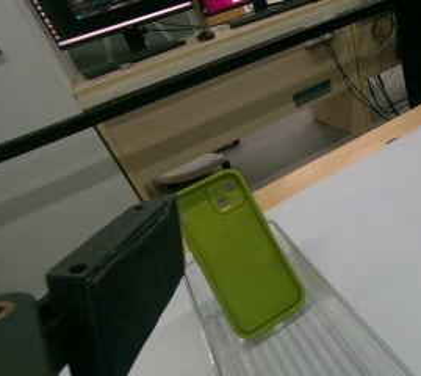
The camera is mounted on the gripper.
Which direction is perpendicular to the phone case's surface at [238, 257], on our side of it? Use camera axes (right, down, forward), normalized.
(-0.04, -0.19, -0.98)
